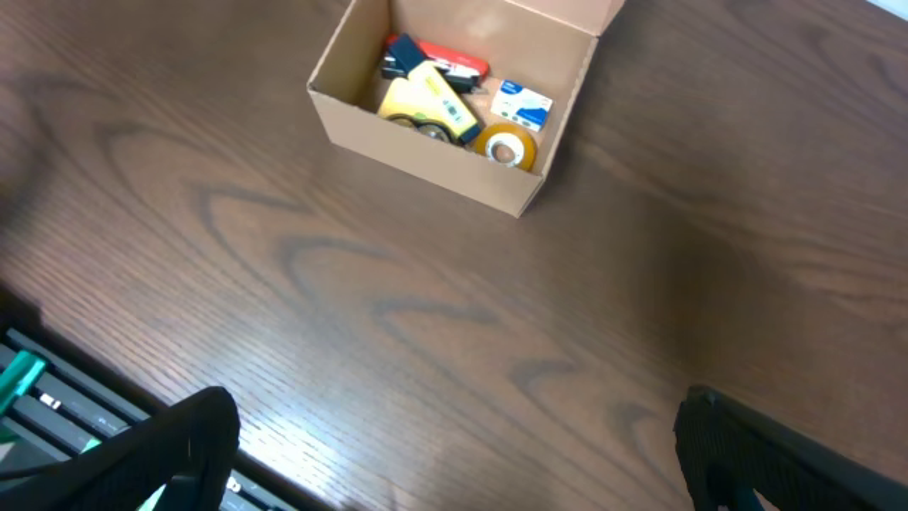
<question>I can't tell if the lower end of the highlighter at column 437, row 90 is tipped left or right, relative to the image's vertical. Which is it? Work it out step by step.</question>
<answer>Ends: lower column 475, row 138; upper column 396, row 40
Result: right</answer>
